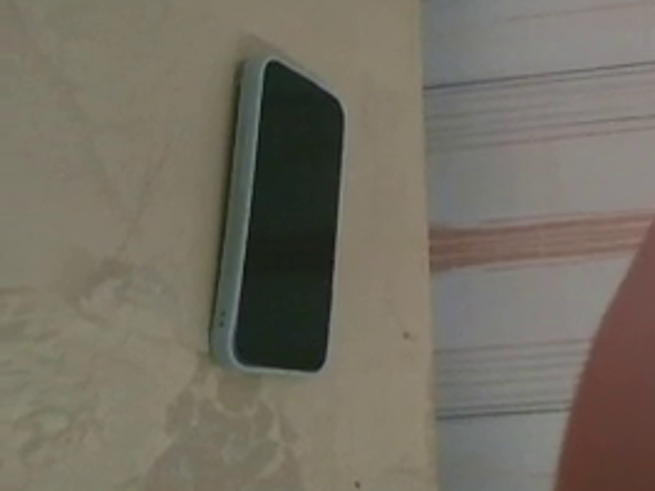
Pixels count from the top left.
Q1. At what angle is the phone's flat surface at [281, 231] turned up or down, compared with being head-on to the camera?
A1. up by 6°

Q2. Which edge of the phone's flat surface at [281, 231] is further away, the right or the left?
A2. right

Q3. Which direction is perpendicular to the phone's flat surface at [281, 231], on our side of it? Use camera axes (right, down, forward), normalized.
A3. x=0.83, y=-0.06, z=-0.55

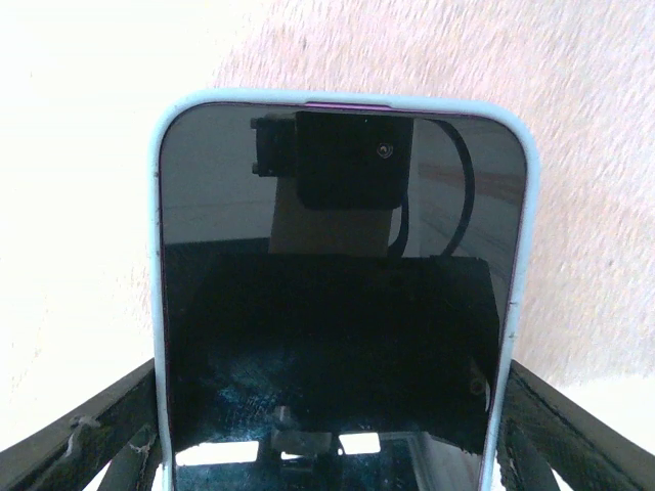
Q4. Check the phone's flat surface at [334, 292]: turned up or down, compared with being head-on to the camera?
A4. down

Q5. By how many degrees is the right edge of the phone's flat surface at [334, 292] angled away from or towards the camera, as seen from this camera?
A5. away by 3°

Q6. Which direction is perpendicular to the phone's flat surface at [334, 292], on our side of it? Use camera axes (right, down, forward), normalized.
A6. x=0.04, y=0.18, z=-0.98

